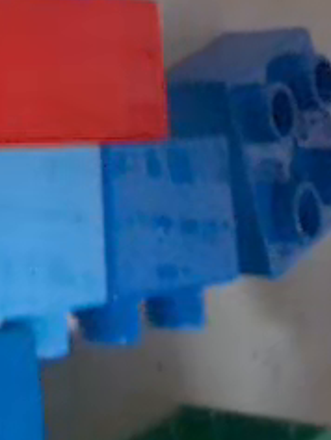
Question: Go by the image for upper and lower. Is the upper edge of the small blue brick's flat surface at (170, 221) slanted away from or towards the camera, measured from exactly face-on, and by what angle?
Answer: towards the camera by 1 deg

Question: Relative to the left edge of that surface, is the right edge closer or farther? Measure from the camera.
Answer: farther

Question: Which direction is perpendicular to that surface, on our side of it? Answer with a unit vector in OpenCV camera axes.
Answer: (0.81, 0.01, -0.59)

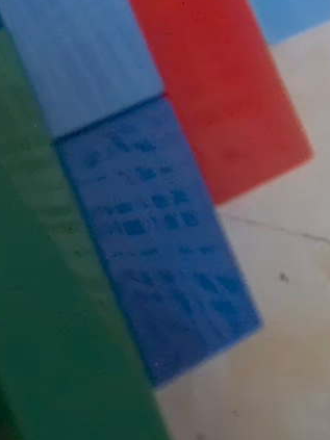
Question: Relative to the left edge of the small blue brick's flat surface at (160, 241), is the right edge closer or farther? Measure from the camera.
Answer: farther

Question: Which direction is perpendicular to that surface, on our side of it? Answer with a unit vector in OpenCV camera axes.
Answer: (0.67, -0.04, -0.74)

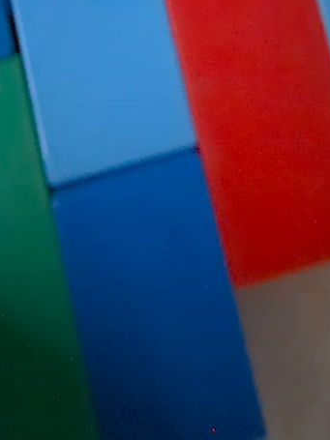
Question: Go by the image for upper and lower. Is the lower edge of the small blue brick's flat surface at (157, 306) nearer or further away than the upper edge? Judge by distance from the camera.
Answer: further away

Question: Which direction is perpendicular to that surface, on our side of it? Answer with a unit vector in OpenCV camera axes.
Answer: (0.10, 0.34, -0.93)

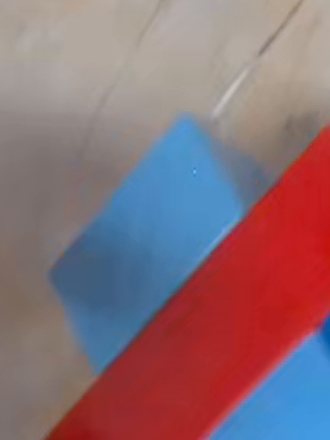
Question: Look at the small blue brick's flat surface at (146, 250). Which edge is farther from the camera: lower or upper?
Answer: the upper edge

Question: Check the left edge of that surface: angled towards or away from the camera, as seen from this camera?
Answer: away from the camera

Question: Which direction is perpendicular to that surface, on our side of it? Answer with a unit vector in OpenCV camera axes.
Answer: (-0.64, -0.34, -0.68)

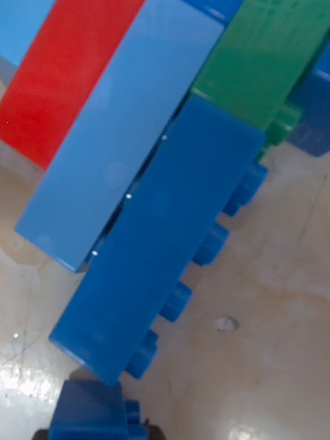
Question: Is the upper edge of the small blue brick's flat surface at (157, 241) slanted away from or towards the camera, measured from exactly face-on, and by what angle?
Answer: away from the camera by 4 deg

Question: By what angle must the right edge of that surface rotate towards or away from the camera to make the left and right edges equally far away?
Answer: turn it towards the camera by 3 deg

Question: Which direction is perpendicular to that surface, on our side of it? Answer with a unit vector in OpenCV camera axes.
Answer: (0.06, -0.13, -0.99)

